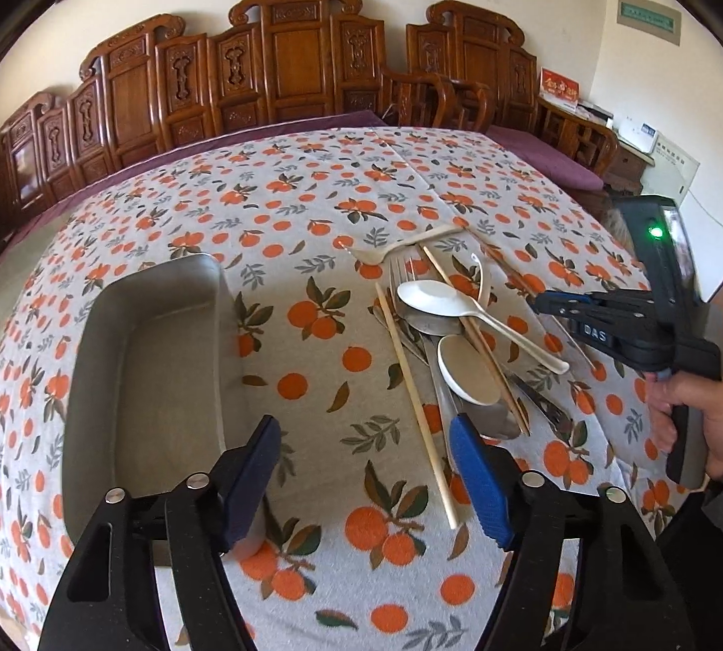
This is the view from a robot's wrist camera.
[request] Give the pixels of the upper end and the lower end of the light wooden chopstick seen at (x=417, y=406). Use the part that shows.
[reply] (x=376, y=283) and (x=455, y=529)
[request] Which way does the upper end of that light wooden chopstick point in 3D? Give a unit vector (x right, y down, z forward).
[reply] [-0.21, -0.78, 0.59]
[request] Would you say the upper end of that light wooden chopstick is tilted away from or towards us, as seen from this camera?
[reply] Away from us.
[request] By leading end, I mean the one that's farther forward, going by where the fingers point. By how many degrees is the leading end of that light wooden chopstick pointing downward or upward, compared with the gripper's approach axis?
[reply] Upward by 40°.
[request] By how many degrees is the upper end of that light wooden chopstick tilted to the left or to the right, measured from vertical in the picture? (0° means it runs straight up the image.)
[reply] To the left by 18°.
